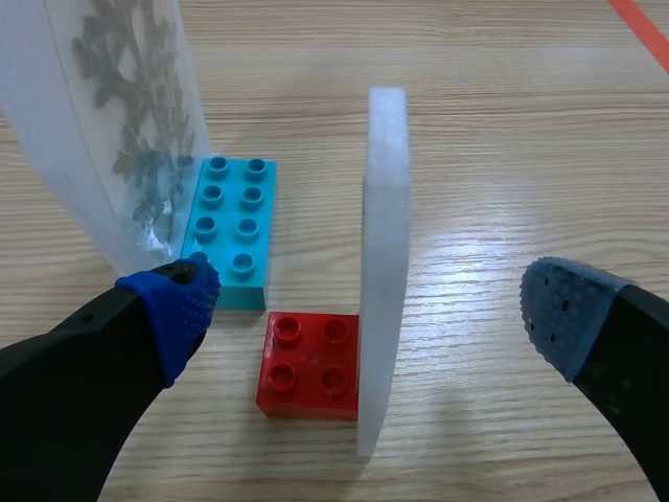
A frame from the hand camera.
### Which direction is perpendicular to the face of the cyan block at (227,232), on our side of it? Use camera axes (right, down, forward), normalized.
(0.06, -0.54, -0.84)

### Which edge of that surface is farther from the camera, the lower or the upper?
the upper edge

